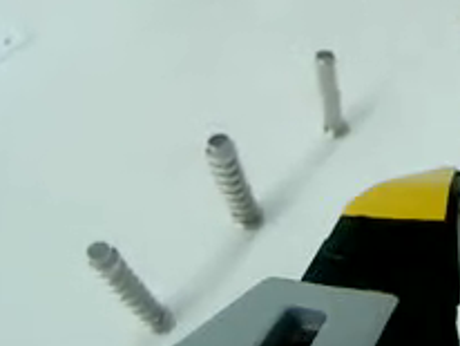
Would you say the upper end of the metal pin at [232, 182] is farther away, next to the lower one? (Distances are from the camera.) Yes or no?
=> No
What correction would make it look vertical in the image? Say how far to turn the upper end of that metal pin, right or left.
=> Turn it 24 degrees right
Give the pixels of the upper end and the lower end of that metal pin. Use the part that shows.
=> [213, 135] and [254, 227]
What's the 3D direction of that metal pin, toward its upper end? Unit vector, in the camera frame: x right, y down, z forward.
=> (-0.27, -0.68, -0.68)
